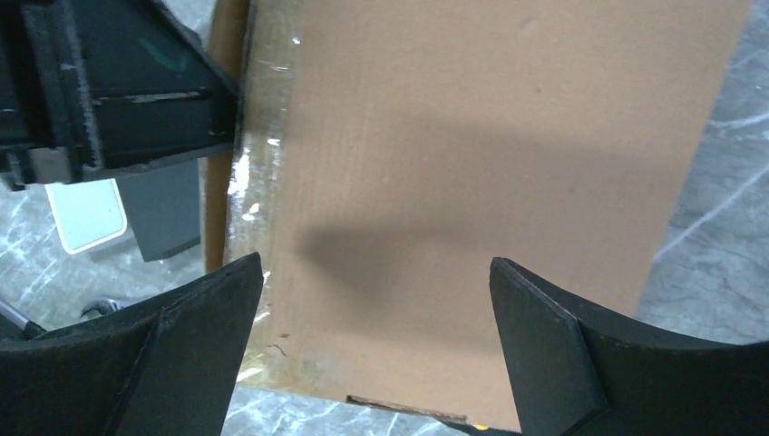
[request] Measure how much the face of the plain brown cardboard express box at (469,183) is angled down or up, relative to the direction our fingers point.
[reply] Up by 38 deg.
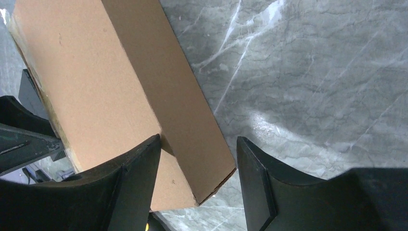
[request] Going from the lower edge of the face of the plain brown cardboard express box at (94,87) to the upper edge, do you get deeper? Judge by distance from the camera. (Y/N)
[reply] N
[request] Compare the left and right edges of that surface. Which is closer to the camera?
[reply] Right.
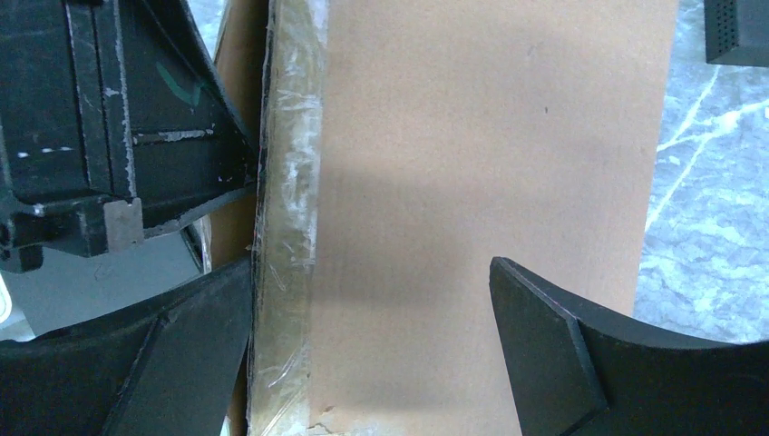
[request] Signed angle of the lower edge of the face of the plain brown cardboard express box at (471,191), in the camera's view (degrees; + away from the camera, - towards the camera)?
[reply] 2
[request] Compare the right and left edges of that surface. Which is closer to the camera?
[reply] Left.
